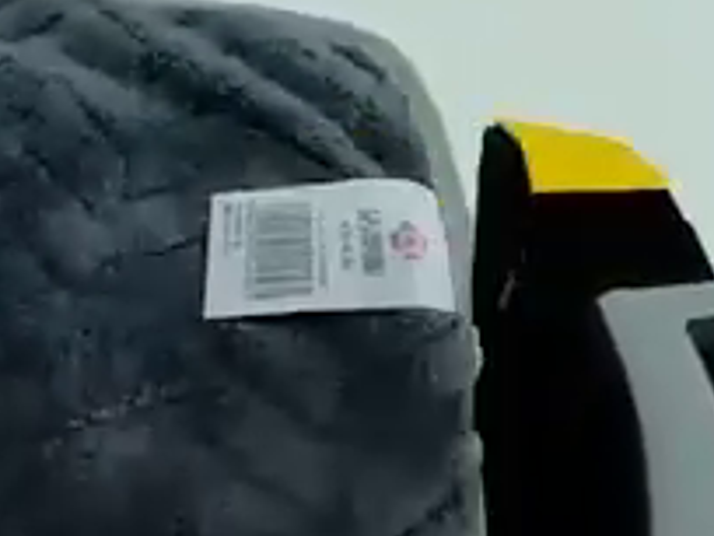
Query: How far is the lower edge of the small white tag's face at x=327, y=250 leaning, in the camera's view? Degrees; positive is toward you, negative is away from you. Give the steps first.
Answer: Normal (right, down, forward): [0.24, -0.50, -0.84]
Result: 32
